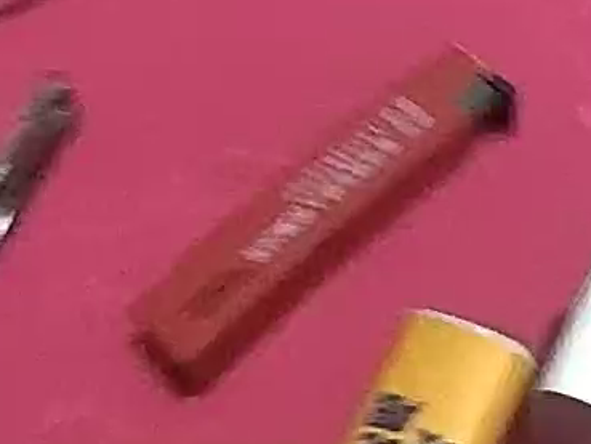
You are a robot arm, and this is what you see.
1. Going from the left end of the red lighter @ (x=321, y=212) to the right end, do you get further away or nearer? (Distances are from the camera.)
Further away
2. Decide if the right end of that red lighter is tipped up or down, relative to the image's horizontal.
Up
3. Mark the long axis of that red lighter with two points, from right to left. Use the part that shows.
(x=503, y=72) and (x=149, y=365)
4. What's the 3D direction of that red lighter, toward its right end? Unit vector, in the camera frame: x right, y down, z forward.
x=0.76, y=-0.61, z=0.22
